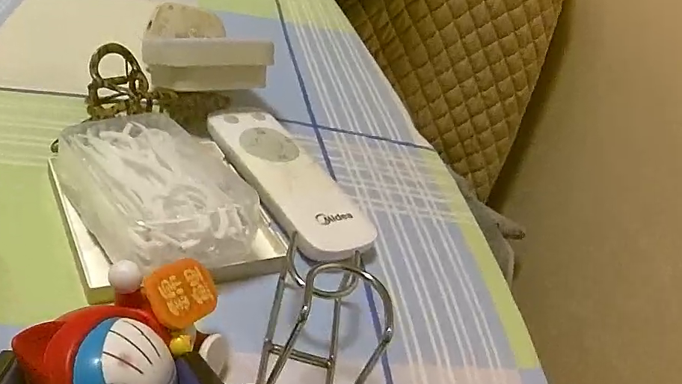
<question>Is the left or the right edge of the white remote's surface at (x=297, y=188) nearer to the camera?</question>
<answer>left</answer>
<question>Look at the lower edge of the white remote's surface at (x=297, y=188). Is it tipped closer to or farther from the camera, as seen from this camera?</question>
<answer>closer</answer>
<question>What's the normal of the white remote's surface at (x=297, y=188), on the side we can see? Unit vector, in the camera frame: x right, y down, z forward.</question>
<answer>x=0.28, y=-0.76, z=-0.58</answer>
